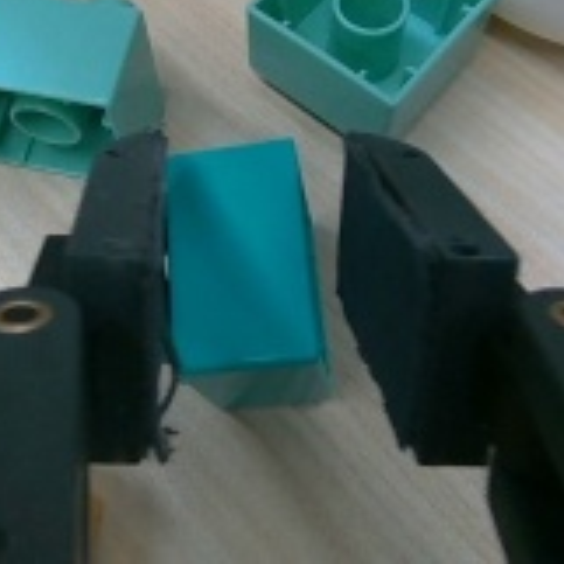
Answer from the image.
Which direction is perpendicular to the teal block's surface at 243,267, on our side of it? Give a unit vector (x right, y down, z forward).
[-0.04, -0.34, -0.94]
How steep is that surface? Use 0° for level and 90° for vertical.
4 degrees
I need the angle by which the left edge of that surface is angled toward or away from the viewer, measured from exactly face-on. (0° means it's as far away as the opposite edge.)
5 degrees away from the viewer
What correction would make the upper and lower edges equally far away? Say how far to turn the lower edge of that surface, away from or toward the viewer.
turn it 21 degrees away from the viewer
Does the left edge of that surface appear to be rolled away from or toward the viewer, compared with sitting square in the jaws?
away from the viewer
